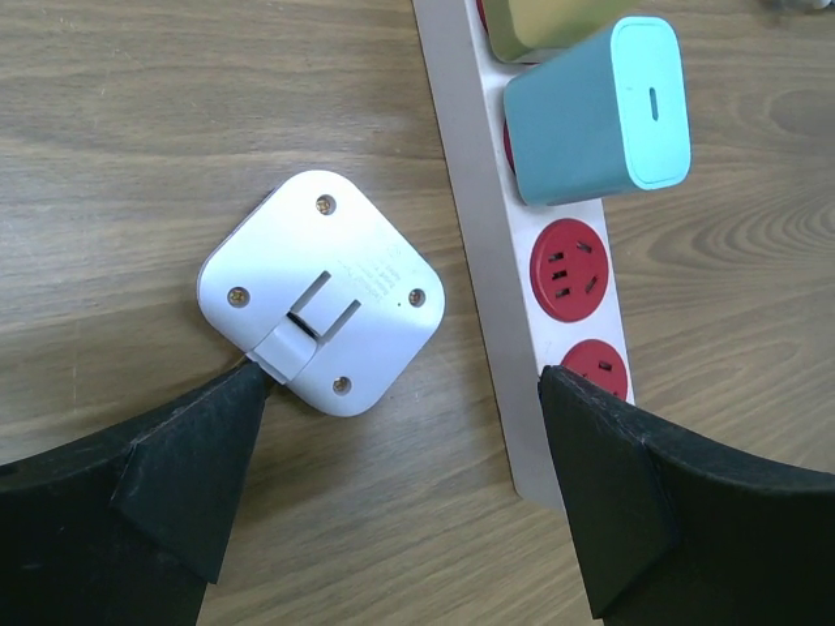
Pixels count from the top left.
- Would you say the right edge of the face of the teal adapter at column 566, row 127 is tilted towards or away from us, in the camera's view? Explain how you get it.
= Normal (right, down, forward): x=-0.85, y=0.24, z=-0.46
Result: towards us
